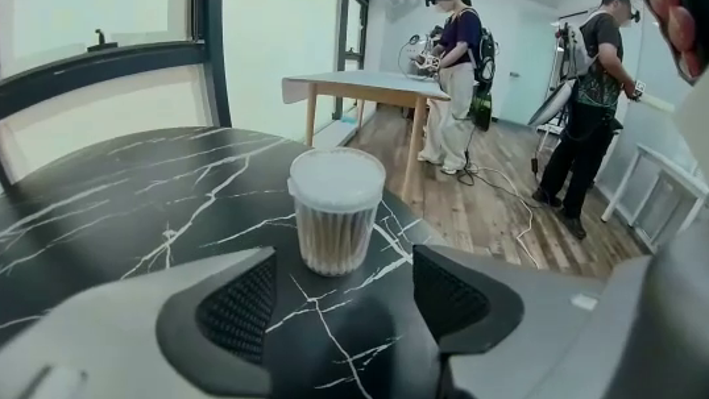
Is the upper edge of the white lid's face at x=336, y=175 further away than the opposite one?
yes
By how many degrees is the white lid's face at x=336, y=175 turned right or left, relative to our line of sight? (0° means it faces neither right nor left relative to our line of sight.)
5 degrees right
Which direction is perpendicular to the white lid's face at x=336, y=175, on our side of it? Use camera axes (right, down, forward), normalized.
x=0.11, y=-0.70, z=-0.71
